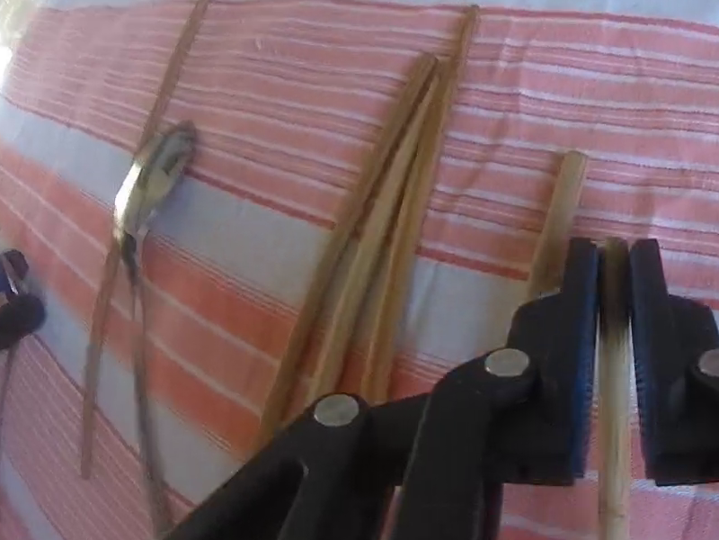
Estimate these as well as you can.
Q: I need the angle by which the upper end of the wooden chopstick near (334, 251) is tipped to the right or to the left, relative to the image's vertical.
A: 23° to the right
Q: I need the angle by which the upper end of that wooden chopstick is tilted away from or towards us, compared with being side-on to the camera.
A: 0°
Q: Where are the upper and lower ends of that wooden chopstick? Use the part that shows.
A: (431, 55) and (259, 452)
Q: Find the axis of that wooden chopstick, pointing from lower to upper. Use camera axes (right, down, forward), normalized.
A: x=0.42, y=-0.91, z=-0.01
